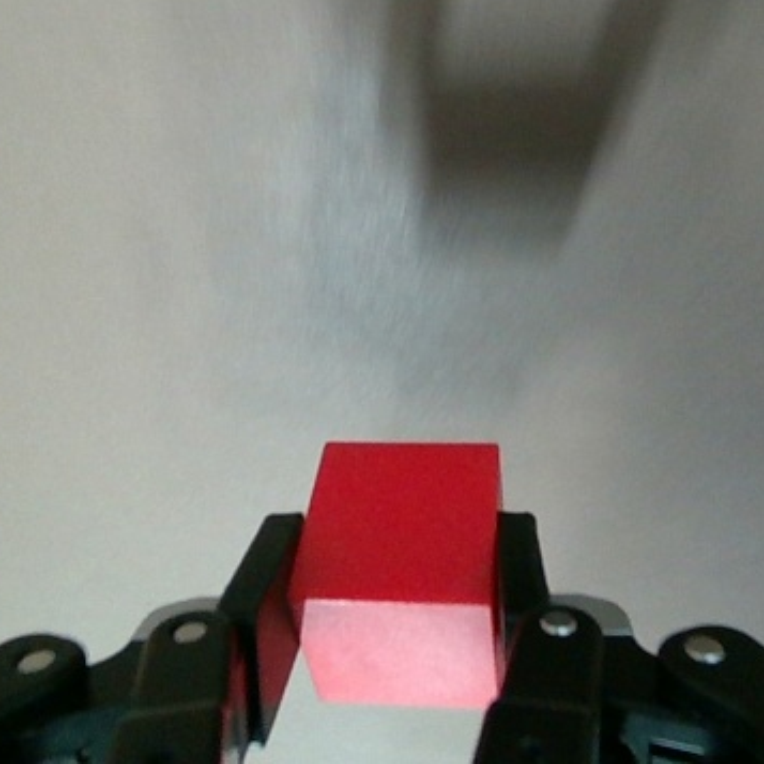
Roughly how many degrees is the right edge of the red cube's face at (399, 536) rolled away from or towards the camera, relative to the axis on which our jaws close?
towards by 3 degrees
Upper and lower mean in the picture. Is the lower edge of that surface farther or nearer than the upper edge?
nearer
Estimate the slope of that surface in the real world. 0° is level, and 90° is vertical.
85 degrees
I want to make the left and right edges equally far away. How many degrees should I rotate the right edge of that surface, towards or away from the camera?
turn it away from the camera by 7 degrees
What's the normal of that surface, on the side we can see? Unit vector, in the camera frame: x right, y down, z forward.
(-0.11, -0.73, -0.68)
